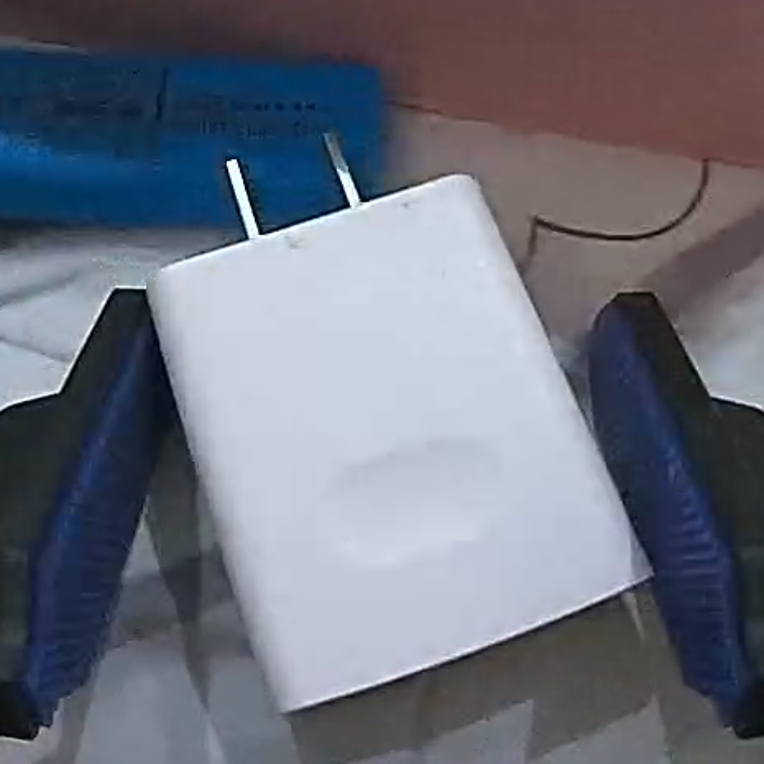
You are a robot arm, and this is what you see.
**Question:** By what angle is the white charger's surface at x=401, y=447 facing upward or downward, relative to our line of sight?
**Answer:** 13° up

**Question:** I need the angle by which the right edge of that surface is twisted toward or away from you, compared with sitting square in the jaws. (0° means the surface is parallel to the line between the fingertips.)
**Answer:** 3° toward

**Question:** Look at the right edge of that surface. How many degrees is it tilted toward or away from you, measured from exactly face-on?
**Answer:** 1° toward

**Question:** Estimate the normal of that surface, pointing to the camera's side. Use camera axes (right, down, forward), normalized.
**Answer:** (-0.04, -0.29, -0.96)

